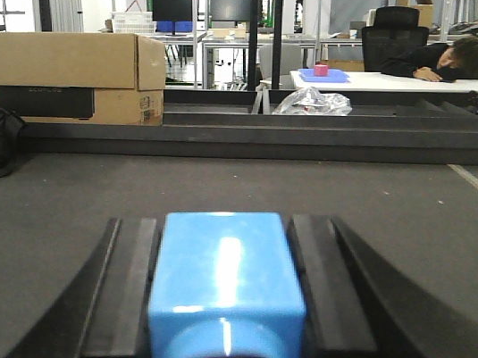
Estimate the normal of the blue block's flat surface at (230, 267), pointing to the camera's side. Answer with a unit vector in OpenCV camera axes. (0.02, -0.90, -0.44)
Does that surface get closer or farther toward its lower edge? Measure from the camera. Closer.
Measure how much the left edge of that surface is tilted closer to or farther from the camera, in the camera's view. 2 degrees closer.
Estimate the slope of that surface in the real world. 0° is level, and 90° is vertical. 5 degrees.
